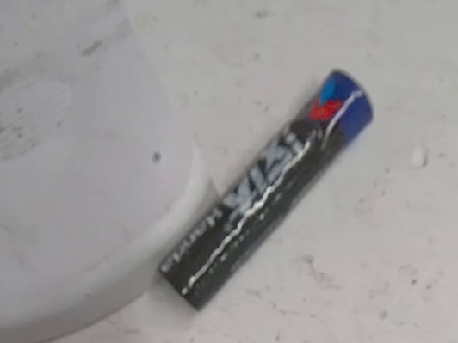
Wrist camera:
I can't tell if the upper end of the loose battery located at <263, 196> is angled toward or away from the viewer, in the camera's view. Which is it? Away from the viewer
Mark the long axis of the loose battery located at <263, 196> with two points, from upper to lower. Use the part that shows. <362, 87> and <175, 293>
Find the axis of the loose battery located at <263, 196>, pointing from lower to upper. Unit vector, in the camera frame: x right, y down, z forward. [0.69, -0.67, 0.26]
